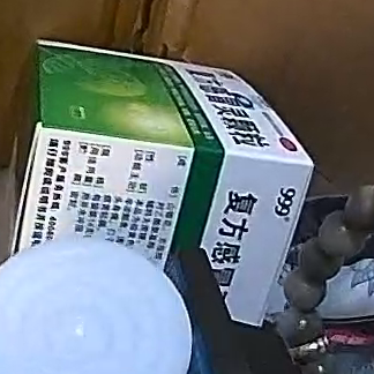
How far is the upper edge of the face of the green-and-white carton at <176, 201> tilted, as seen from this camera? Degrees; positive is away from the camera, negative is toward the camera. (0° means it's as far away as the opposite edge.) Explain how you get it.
Normal (right, down, forward): (0.18, 0.41, -0.89)
Result: -26
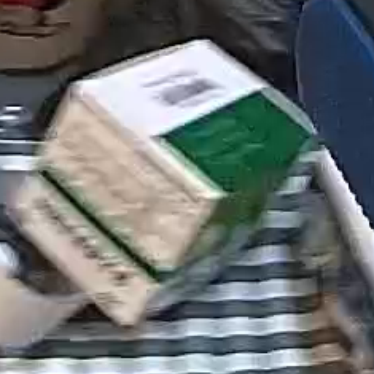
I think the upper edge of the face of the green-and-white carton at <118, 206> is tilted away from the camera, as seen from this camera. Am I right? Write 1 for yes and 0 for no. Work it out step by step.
Normal (right, down, forward): (-0.54, 0.29, -0.79)
Result: 0
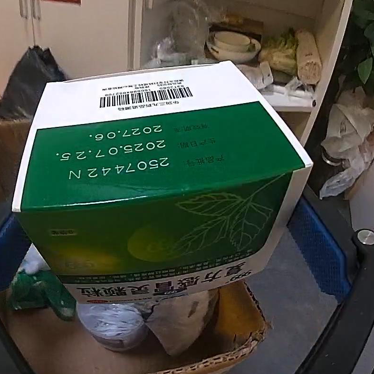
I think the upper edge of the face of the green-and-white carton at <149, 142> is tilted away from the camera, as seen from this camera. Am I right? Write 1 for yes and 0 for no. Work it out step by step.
Normal (right, down, forward): (0.03, -0.58, -0.81)
Result: 1
